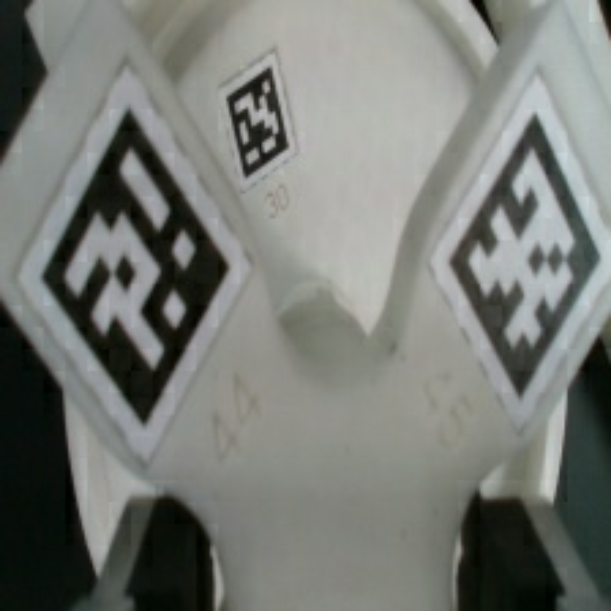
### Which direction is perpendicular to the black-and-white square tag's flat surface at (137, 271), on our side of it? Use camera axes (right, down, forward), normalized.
(0.11, 0.17, -0.98)

